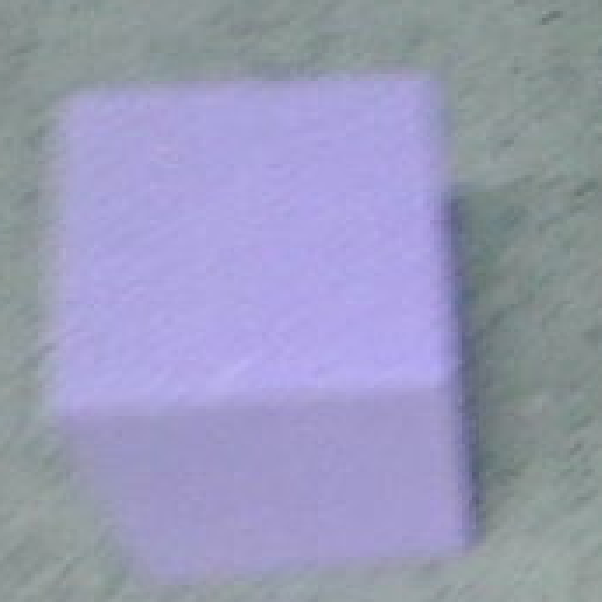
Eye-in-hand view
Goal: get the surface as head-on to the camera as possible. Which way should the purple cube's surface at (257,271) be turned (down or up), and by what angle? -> turn it down by 36 degrees
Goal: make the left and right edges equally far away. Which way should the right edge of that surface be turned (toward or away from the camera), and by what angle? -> turn it away from the camera by 13 degrees
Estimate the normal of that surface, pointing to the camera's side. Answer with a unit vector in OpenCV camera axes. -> x=-0.16, y=-0.57, z=-0.81
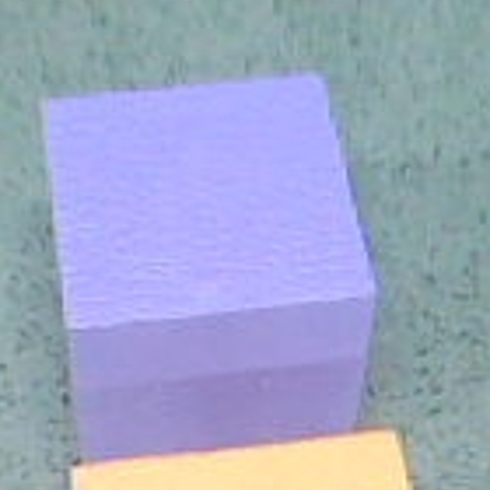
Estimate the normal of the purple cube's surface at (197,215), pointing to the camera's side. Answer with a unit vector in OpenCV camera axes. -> x=0.01, y=-0.61, z=-0.79
